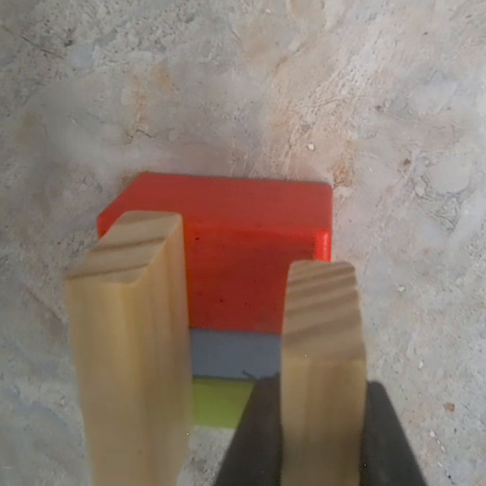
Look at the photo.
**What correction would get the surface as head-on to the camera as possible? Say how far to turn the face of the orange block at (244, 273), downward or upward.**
Turn it 33 deg upward.

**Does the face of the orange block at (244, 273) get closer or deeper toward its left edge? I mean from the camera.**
Deeper.

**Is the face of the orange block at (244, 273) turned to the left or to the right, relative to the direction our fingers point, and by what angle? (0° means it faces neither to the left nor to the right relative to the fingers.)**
3 deg to the left.

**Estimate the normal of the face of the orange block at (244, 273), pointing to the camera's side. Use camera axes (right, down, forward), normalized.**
[-0.16, 0.49, -0.86]

